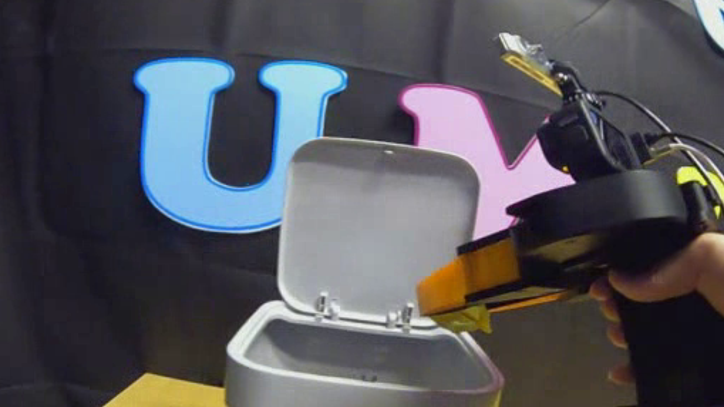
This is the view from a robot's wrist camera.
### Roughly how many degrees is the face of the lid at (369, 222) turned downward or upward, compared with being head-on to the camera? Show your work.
Normal (right, down, forward): x=0.04, y=0.10, z=-0.99
Result: Down by 9 deg.

